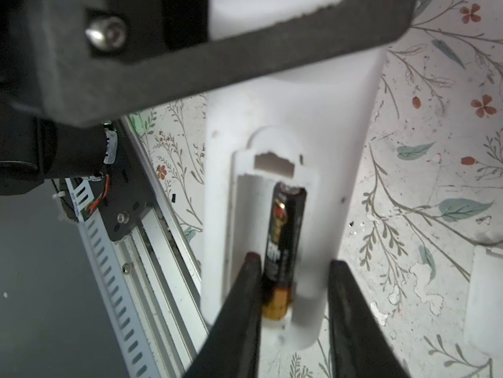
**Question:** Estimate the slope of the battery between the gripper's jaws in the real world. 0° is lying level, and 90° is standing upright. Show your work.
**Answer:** Ends: upper (291,184); lower (272,319)
Axis, lower to upper (right, down, forward): x=0.09, y=-0.88, z=-0.46
Up: x=-0.54, y=0.08, z=-0.84
Result: 15°

